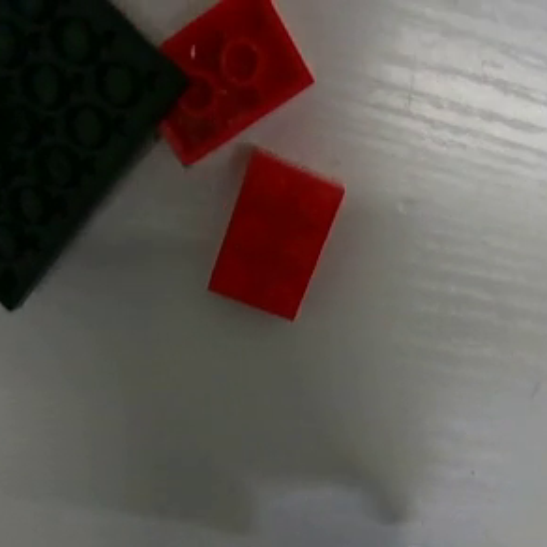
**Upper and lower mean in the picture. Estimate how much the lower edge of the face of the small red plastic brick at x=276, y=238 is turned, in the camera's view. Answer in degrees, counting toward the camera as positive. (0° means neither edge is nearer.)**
-12

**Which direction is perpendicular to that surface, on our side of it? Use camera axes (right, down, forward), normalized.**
[-0.04, 0.25, -0.97]

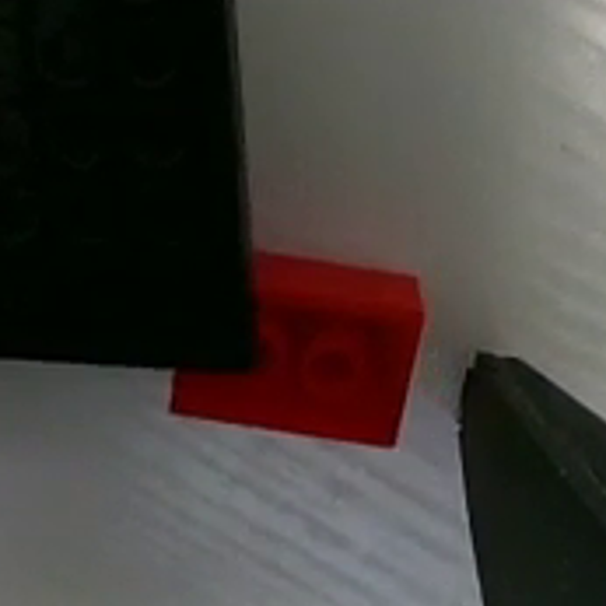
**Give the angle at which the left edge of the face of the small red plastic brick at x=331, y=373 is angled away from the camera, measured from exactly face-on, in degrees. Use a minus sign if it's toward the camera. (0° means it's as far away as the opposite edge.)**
1

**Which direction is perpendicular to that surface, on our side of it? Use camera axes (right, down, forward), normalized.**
[-0.03, 0.41, -0.91]

